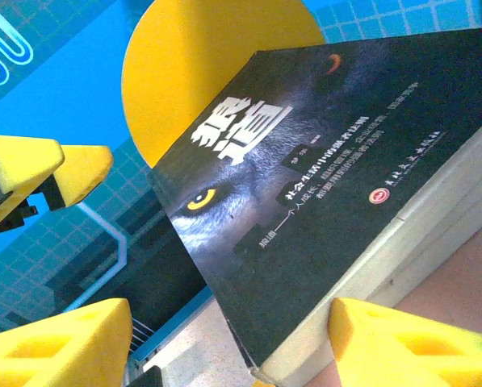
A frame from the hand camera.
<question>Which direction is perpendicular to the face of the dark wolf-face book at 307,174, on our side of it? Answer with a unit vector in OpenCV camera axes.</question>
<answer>(-0.56, -0.60, -0.57)</answer>
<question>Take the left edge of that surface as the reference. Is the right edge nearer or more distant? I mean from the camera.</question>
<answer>Nearer</answer>
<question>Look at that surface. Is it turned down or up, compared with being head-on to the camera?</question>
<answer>Up</answer>
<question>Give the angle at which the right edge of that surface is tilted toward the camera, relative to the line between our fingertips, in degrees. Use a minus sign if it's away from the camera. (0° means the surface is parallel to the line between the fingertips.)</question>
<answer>35</answer>
